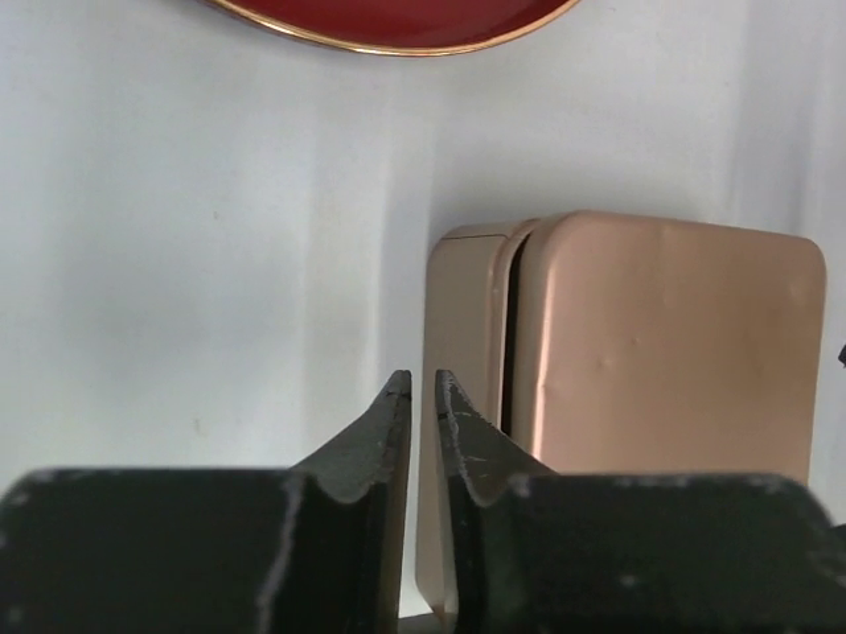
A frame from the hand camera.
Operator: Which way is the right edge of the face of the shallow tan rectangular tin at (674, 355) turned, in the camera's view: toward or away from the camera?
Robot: Away.
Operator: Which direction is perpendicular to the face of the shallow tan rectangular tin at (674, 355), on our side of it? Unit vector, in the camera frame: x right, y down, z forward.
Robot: (0.38, 0.01, -0.92)
